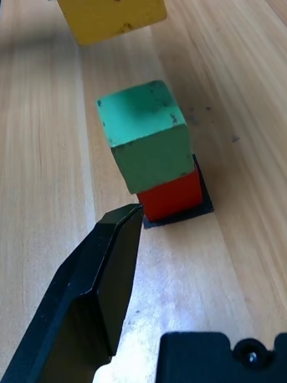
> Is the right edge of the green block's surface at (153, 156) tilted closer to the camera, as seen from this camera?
No
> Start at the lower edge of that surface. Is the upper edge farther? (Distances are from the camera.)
No
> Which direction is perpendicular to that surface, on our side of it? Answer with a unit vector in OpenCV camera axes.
[0.28, 0.72, -0.63]
